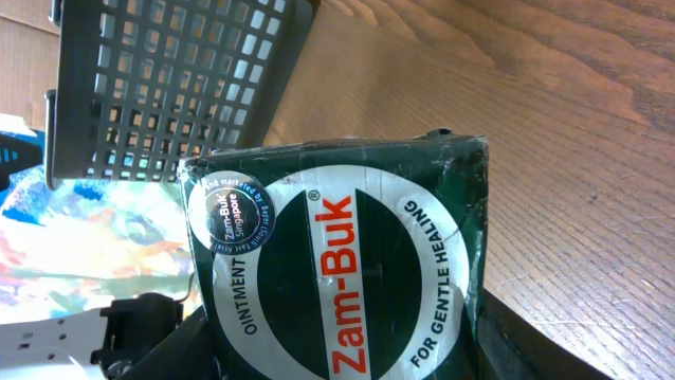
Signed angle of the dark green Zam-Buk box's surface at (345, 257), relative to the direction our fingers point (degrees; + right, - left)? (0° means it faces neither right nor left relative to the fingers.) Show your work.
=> Normal (right, down, forward): (0.03, 0.21, -0.98)
Fingers: (0.00, -0.42, 0.91)
Result: 1
